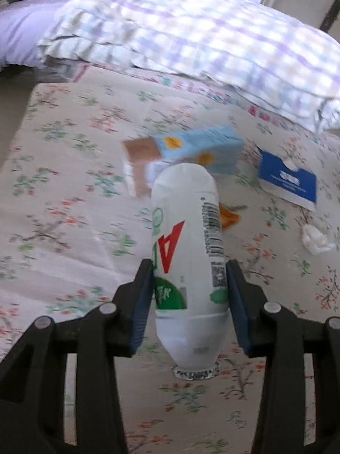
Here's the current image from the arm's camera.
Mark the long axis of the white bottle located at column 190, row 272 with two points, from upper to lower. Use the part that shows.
column 184, row 163 and column 196, row 379
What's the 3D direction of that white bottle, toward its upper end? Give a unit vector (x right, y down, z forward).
x=-0.02, y=-0.95, z=0.32
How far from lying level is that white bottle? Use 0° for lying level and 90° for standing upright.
6°
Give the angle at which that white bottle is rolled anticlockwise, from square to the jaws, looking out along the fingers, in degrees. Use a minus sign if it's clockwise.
4
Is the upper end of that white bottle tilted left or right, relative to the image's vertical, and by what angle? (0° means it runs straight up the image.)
left by 3°
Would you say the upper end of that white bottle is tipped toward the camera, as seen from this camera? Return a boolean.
false
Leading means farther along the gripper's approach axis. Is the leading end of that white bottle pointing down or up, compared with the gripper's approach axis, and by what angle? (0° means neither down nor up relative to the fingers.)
up by 52°
